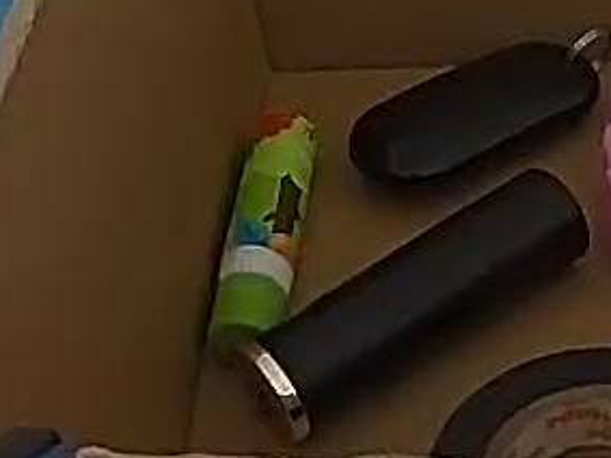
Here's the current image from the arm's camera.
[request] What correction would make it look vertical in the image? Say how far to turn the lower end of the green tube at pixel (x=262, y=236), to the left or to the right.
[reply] Turn it right by 13 degrees
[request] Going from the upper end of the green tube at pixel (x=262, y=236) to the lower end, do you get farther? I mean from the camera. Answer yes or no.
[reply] No
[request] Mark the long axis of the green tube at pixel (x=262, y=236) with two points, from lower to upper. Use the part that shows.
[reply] (x=234, y=361) and (x=292, y=112)
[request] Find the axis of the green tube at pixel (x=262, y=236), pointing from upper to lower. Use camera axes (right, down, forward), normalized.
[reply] (-0.15, 0.71, -0.68)
